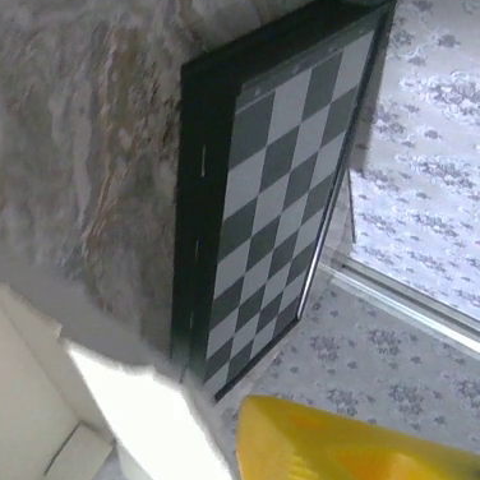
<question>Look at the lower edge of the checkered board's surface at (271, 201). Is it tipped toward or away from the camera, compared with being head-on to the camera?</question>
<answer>away from the camera</answer>
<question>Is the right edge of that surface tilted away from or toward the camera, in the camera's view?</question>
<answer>away from the camera</answer>
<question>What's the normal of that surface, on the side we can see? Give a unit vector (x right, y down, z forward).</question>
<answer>[0.80, 0.46, -0.39]</answer>
